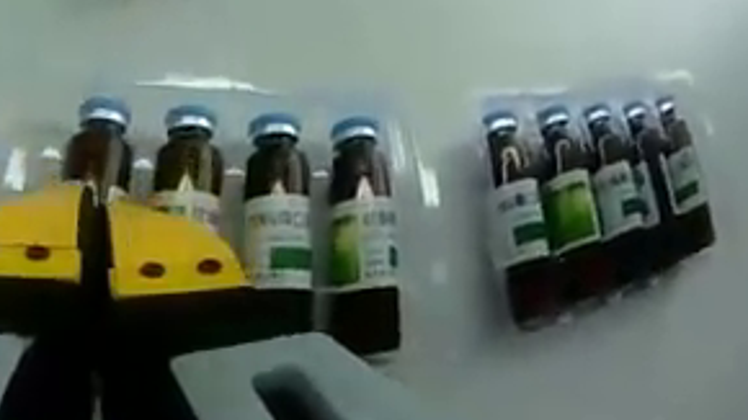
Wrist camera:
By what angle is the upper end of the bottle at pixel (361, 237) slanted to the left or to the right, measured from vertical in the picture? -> to the left by 3°
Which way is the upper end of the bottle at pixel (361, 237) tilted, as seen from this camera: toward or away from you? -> away from me
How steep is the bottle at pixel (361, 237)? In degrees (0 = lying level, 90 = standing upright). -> 2°
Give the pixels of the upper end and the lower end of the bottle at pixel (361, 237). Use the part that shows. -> (350, 117) and (363, 356)
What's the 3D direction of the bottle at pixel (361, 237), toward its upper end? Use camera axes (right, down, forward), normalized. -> x=-0.13, y=-0.95, z=0.29
